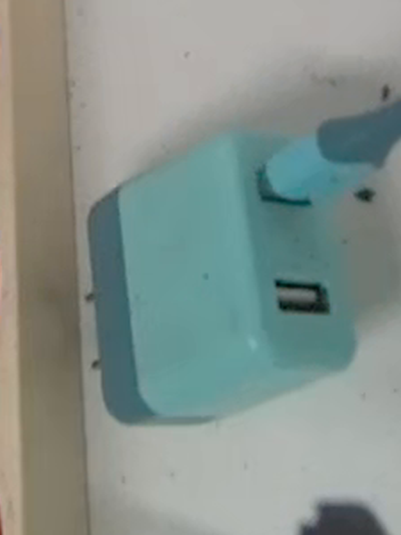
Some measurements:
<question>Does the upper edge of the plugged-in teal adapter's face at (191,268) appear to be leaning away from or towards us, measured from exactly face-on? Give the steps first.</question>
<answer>Normal (right, down, forward): [-0.63, -0.12, -0.76]
Result: Away.</answer>
